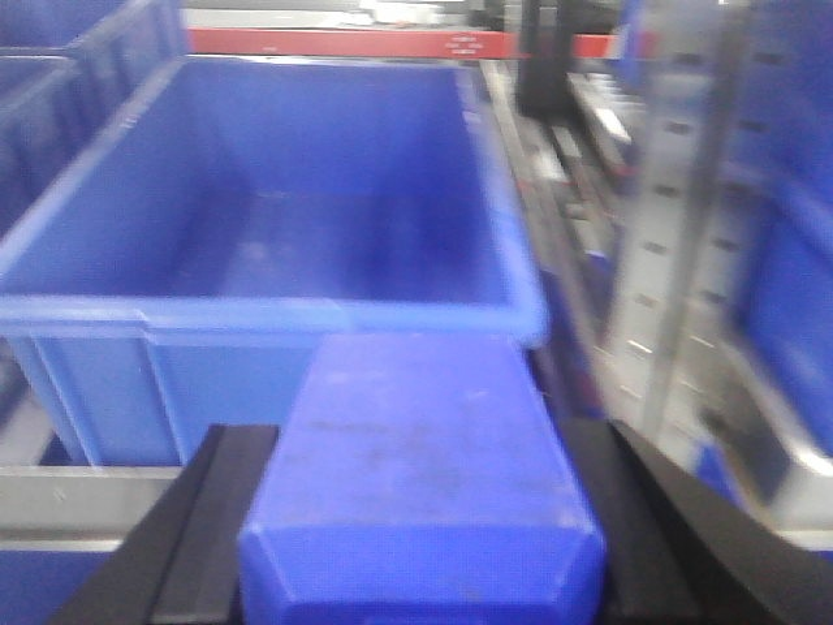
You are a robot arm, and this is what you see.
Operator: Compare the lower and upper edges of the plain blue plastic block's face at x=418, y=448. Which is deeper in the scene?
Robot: Upper
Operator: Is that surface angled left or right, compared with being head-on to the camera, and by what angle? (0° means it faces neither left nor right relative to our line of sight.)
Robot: Right by 1°
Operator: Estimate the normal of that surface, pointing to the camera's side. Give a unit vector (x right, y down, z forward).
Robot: (0.01, -0.93, -0.37)
